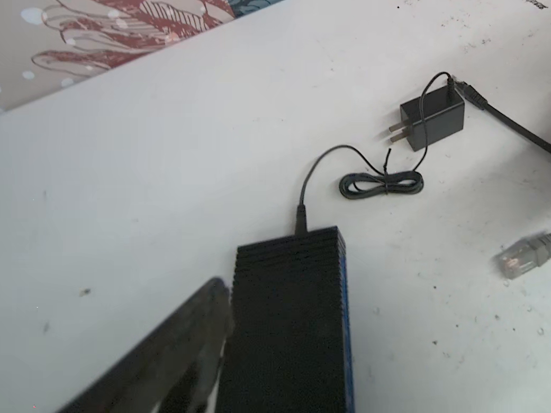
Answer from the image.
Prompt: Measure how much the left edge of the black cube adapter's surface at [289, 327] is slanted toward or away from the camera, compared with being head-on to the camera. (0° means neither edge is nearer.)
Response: away from the camera by 17°

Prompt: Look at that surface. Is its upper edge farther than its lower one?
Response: yes

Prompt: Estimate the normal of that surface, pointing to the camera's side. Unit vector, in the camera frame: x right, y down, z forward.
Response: [-0.30, -0.52, -0.80]

